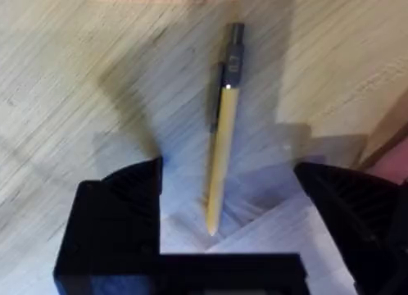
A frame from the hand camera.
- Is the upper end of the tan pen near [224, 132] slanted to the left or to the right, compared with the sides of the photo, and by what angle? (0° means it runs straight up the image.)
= To the right by 7 deg
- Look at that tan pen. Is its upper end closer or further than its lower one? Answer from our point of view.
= Closer
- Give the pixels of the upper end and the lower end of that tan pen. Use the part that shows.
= [238, 23] and [211, 234]
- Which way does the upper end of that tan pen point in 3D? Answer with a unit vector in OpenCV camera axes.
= [0.08, -0.89, -0.46]
